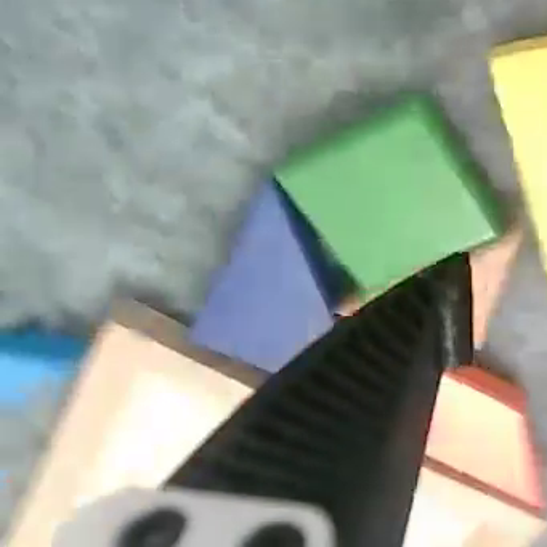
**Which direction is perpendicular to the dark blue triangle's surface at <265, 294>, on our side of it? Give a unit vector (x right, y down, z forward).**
(-0.23, 0.56, -0.79)

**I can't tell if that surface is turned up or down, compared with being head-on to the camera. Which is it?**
Down.

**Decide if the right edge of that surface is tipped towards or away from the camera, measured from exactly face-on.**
Towards.

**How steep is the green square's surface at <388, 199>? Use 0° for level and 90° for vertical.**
5 degrees.

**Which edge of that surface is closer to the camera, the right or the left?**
Right.

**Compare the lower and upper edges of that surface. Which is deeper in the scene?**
Lower.

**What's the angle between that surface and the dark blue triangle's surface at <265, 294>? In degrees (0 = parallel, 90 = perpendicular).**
2 degrees.

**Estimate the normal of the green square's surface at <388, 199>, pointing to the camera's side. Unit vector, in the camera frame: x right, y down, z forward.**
(-0.25, 0.53, -0.81)

